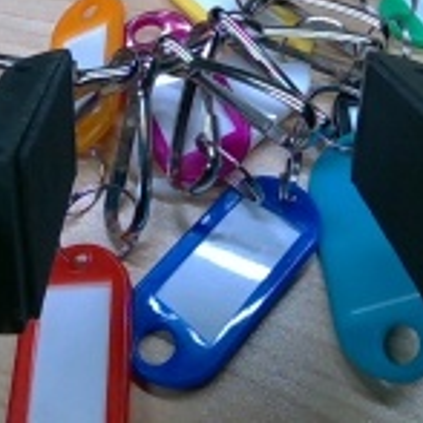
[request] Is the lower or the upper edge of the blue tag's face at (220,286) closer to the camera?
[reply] lower
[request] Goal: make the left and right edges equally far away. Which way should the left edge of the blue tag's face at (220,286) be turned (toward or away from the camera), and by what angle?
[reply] turn it toward the camera by 3 deg
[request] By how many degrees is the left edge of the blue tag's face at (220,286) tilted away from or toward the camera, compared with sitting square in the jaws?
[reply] away by 8 deg
